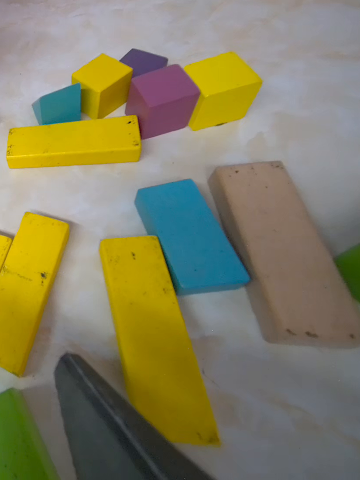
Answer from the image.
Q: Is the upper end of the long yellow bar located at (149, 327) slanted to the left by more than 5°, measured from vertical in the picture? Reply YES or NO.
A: YES
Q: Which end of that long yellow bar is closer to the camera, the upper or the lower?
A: The lower end.
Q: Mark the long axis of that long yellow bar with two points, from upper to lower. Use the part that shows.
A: (125, 235) and (180, 442)
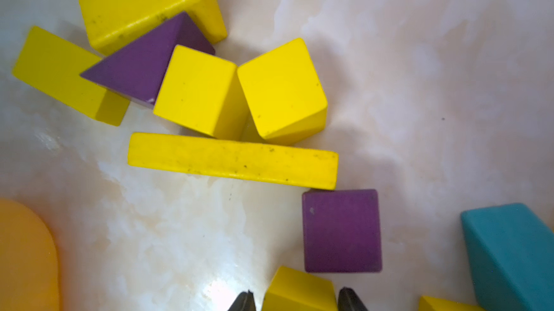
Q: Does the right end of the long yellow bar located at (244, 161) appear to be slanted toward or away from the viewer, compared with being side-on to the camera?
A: Toward.
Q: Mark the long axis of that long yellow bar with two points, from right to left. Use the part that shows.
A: (337, 171) and (128, 148)
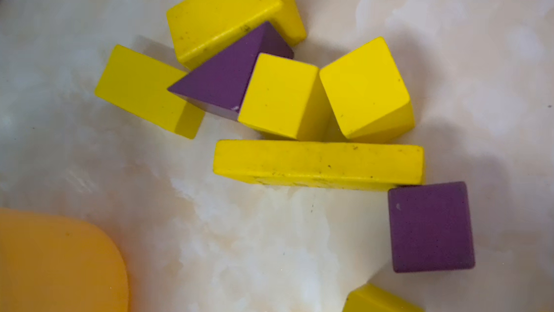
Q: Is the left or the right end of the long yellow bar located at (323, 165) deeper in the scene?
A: The left end.
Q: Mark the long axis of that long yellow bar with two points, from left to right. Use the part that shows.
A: (213, 161) and (424, 169)
